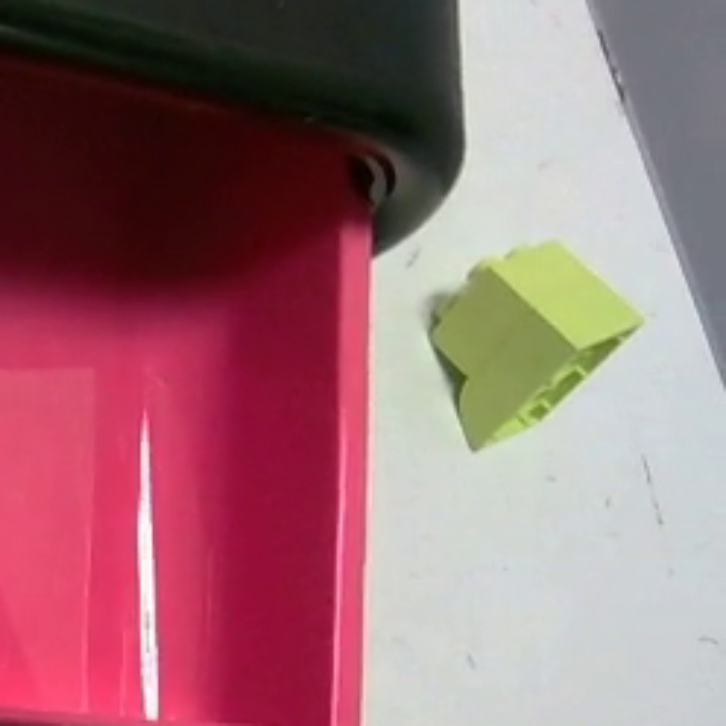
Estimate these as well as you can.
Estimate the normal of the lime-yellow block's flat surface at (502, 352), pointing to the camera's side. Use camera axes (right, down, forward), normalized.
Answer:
[-0.64, 0.24, -0.73]
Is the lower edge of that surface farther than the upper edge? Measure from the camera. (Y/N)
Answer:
Y
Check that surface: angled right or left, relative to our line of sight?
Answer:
Left
